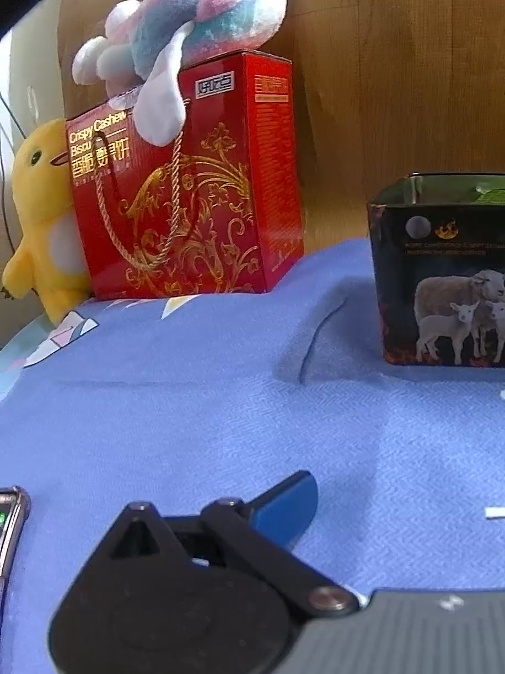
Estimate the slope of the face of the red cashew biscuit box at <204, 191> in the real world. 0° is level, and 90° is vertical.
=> 87°
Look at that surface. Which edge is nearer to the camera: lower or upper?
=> upper
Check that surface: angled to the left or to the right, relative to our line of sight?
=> left
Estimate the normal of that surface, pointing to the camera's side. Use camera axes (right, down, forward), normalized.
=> x=-0.35, y=0.51, z=-0.79
